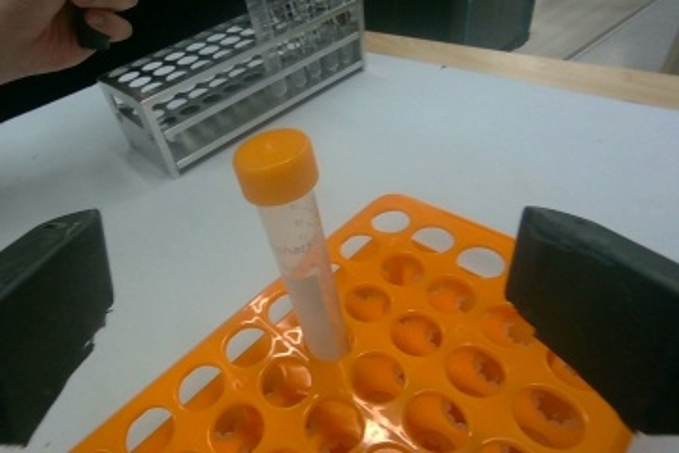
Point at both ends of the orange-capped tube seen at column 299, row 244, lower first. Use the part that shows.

column 333, row 360 and column 265, row 132

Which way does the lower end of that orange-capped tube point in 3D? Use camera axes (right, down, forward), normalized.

(0.15, 0.75, 0.64)

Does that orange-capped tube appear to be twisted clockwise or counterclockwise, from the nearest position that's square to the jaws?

CCW.

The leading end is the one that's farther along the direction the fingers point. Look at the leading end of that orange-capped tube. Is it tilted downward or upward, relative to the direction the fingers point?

Down.

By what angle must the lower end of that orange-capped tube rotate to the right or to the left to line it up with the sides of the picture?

Turn it left by 17°.

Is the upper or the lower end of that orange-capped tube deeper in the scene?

Lower.

